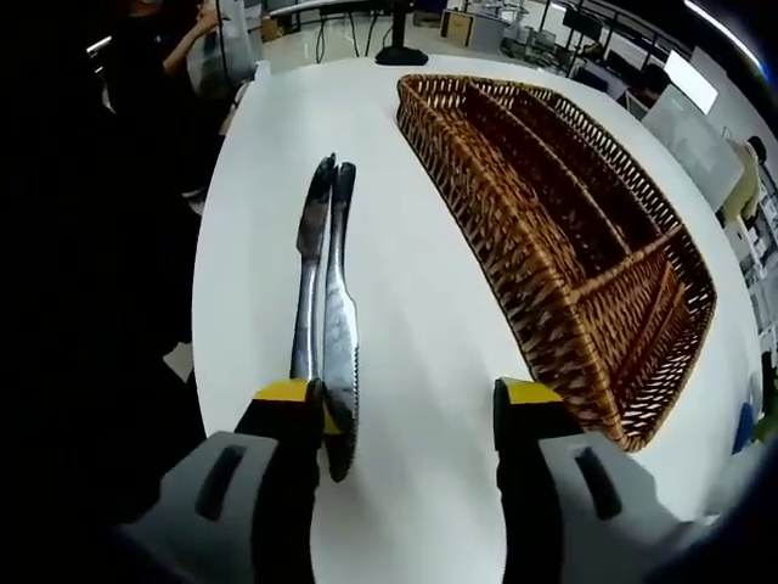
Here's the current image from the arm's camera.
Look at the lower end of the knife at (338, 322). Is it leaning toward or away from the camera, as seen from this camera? toward
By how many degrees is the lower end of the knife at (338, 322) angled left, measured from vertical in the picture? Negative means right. -2
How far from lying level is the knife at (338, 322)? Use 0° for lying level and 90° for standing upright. 0°
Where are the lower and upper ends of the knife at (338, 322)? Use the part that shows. (351, 480) and (342, 162)
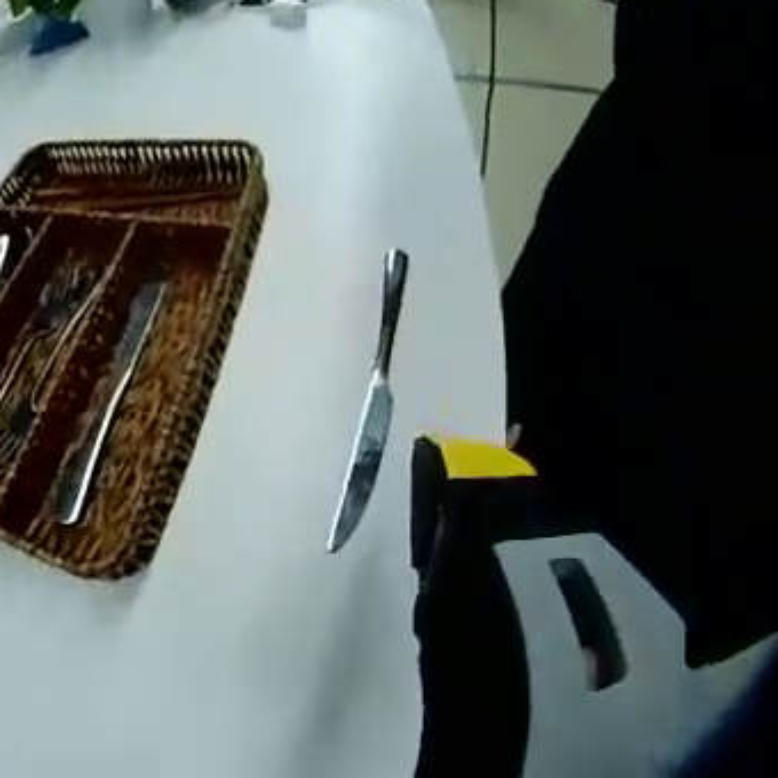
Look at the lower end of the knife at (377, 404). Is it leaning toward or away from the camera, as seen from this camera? toward
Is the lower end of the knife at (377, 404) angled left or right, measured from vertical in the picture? left
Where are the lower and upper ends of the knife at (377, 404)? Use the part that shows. (339, 554) and (396, 250)
